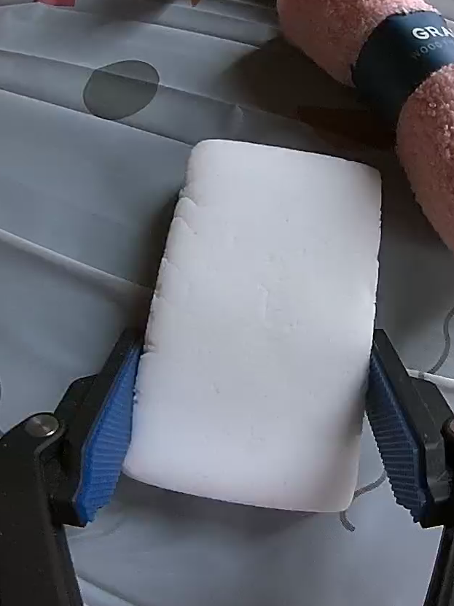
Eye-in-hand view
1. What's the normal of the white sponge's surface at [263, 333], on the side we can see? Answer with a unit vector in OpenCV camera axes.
x=-0.05, y=-0.25, z=-0.97
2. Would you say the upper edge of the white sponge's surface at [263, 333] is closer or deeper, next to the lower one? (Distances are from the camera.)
Deeper
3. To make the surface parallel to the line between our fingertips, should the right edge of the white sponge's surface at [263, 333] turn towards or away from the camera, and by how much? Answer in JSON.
{"turn": "none", "degrees": 0}
